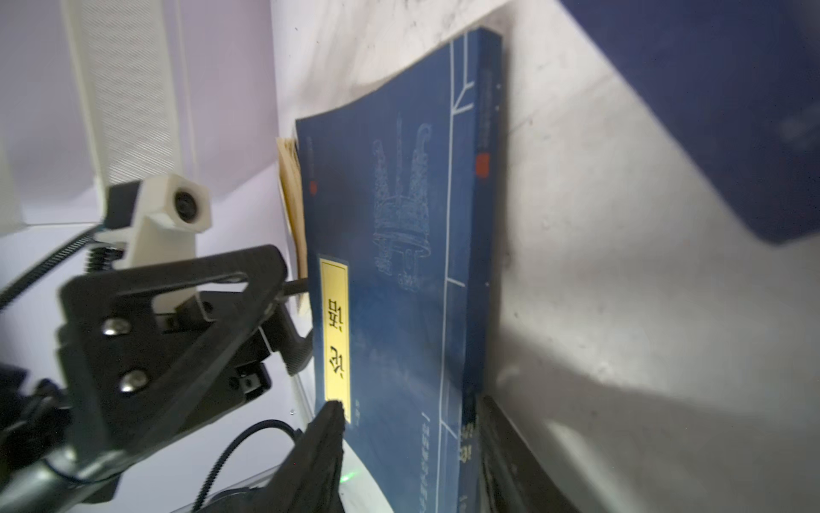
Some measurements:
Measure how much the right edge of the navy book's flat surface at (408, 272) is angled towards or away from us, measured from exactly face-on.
Towards us by 51 degrees
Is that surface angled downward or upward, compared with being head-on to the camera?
Downward
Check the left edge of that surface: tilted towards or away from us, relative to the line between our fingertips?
Away from us
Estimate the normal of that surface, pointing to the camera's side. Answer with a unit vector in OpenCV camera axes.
[-0.76, 0.13, -0.64]
